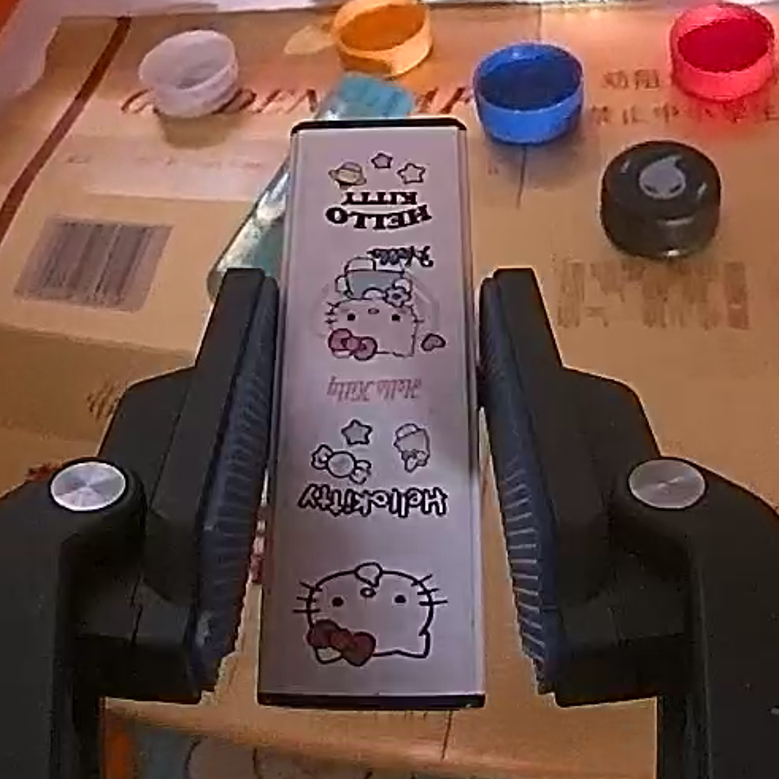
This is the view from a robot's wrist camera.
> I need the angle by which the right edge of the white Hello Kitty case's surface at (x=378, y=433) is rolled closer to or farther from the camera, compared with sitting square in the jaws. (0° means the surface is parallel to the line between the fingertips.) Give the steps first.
Normal (right, down, forward): [-0.05, -0.35, -0.94]
Line between the fingertips: [1.00, 0.00, 0.01]
Result: 3 degrees closer
